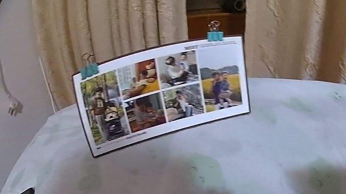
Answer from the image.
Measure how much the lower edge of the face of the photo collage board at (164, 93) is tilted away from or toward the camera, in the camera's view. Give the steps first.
Normal (right, down, forward): [0.06, 0.09, -0.99]
Result: Away from the camera by 4°.
